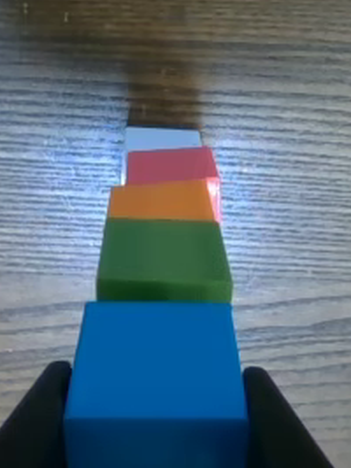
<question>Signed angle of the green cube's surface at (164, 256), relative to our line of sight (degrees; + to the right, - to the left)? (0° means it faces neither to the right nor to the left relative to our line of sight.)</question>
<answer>0</answer>
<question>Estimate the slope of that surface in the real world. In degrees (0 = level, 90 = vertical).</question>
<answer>85°.</answer>
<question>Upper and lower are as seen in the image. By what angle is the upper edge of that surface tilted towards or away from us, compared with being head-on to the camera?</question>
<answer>57° away.</answer>
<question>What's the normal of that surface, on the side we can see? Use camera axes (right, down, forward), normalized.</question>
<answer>[0.01, -0.86, -0.51]</answer>
